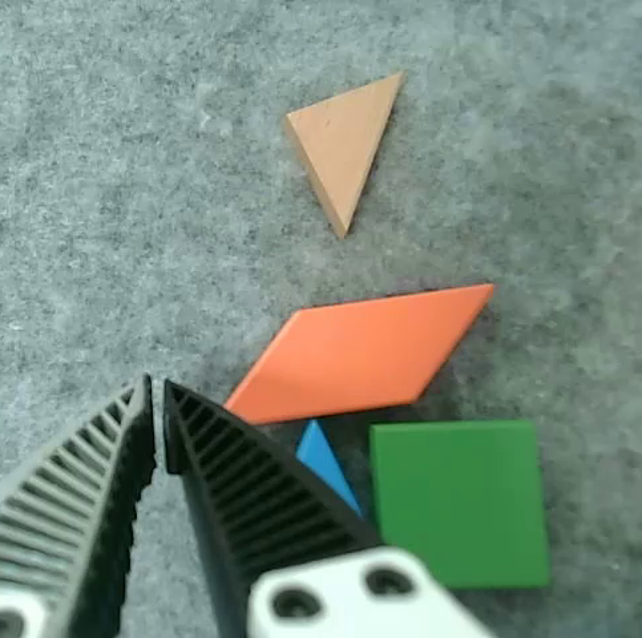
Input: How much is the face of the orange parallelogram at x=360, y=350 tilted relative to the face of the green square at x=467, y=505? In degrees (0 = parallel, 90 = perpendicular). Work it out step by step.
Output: Normal (right, down, forward): [0.08, -0.24, -0.97]
Other normal: [0.11, -0.18, -0.98]
Result: 4 deg
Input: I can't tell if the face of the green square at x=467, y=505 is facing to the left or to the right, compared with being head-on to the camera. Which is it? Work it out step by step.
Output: Normal (right, down, forward): [0.11, -0.18, -0.98]
Result: To the right
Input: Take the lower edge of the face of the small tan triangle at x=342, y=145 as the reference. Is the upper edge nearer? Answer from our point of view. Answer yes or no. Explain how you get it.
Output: Normal (right, down, forward): [0.12, -0.20, -0.97]
Result: No
